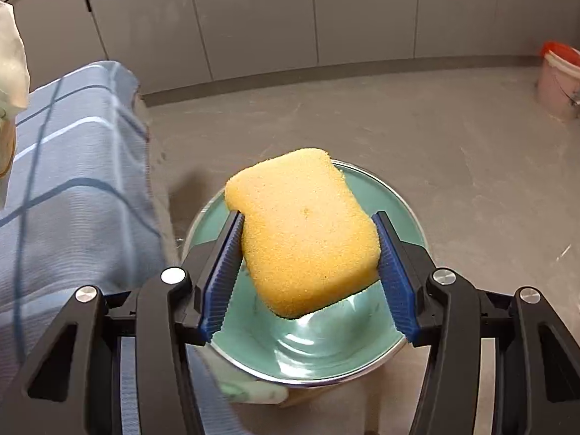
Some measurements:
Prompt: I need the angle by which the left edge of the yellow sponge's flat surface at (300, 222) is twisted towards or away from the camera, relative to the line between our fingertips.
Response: 5° away from the camera

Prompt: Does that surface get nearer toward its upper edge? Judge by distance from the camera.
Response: no

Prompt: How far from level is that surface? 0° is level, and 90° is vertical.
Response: 1°

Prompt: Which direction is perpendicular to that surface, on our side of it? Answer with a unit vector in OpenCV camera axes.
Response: [-0.13, -0.55, -0.82]

